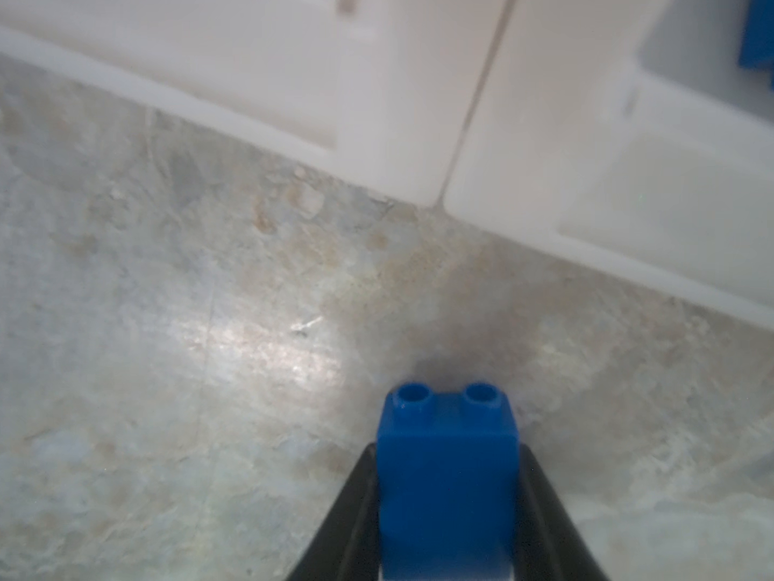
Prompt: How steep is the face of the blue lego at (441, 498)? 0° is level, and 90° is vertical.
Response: 7°.

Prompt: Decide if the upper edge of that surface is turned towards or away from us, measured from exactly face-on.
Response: Towards.

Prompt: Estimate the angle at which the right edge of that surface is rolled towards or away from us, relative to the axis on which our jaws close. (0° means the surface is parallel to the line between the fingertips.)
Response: Away by 1°.

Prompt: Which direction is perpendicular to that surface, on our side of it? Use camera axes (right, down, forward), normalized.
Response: (-0.14, 0.17, -0.98)

